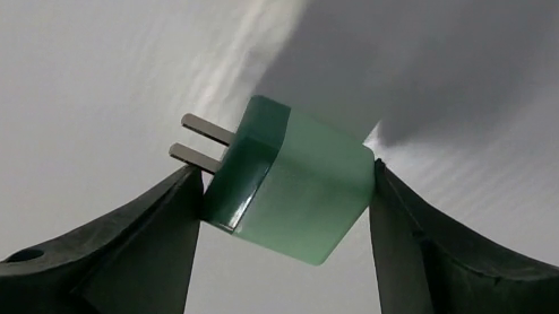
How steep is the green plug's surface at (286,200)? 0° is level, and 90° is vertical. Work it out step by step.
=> Normal (right, down, forward): [-0.09, 0.52, -0.85]
Up: [-0.27, 0.57, -0.78]
Result: 11 deg
